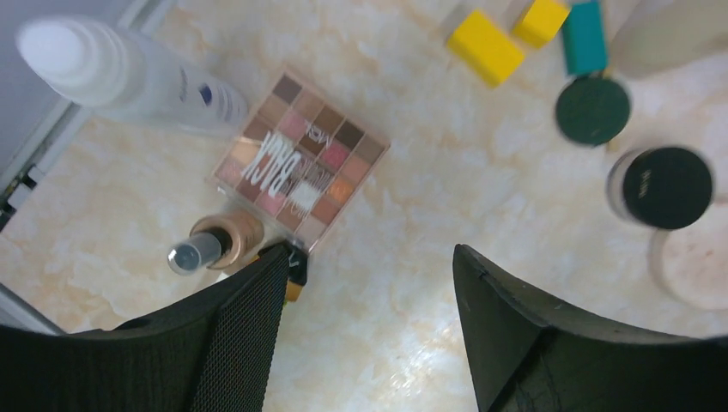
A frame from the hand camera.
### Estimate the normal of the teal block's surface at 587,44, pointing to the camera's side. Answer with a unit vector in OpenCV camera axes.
x=-0.07, y=0.13, z=-0.99

